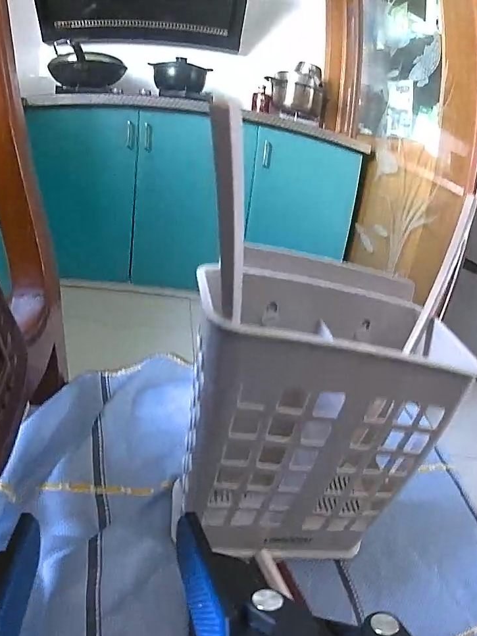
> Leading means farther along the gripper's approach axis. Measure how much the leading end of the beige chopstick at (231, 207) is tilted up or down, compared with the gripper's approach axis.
Down by 50°.
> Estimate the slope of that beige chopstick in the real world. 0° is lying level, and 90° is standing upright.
72°.
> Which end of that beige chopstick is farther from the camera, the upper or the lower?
Lower.
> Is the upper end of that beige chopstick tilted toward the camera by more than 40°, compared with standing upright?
No.
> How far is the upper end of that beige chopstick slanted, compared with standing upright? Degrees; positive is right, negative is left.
-9
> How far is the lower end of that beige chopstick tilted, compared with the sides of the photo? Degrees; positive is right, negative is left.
1
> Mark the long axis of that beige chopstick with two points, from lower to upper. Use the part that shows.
(230, 321) and (224, 96)
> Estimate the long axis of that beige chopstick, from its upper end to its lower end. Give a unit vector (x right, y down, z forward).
(-0.05, 0.75, 0.66)
